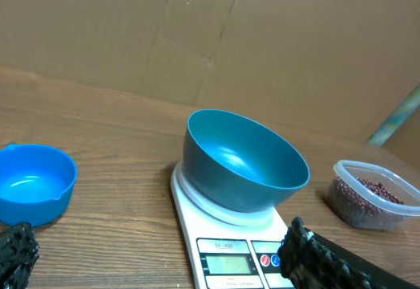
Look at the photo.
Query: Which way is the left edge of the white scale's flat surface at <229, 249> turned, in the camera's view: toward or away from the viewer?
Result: Toward
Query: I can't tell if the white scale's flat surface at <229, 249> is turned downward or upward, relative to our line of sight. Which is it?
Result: Up
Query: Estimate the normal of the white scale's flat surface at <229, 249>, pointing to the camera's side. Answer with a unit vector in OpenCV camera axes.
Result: x=0.41, y=-0.74, z=-0.54
